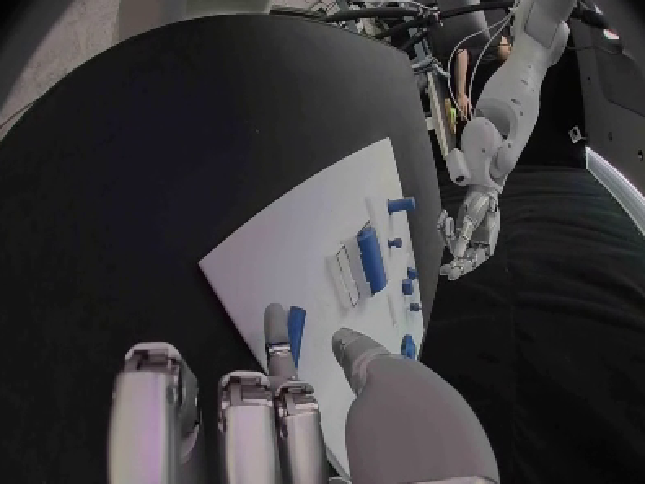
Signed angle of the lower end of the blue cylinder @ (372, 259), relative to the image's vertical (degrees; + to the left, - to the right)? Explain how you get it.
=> Ends: lower (379, 292); upper (363, 227)
Result: -14
